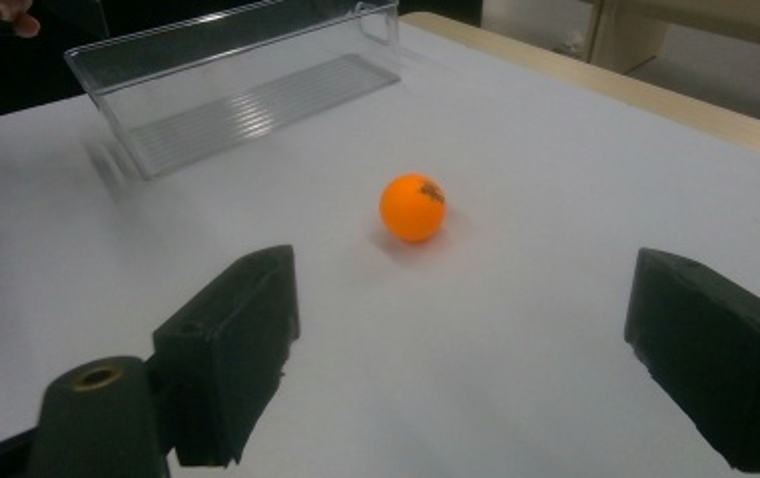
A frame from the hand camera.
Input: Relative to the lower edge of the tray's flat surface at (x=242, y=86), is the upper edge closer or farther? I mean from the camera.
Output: Closer.
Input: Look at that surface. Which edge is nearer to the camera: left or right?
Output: Left.
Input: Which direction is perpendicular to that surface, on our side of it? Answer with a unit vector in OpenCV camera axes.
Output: [0.59, 0.61, -0.53]
